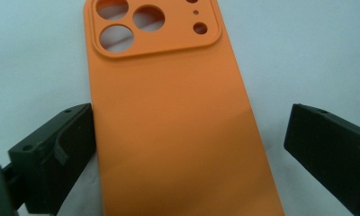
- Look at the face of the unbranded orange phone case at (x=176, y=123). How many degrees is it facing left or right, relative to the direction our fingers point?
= Right by 3°
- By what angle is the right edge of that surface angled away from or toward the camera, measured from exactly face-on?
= Away by 5°
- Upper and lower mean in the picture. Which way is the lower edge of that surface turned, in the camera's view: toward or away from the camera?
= Toward
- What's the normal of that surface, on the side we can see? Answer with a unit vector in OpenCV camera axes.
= (0.10, -0.25, -0.96)
